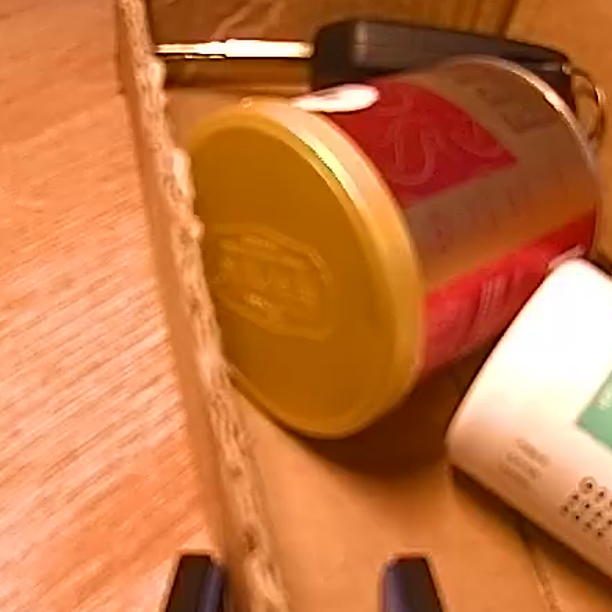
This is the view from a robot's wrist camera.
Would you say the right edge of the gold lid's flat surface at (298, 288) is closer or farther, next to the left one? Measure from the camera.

closer

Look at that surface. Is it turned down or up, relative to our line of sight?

down

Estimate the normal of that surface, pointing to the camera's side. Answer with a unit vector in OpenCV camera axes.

(-0.65, 0.37, -0.67)

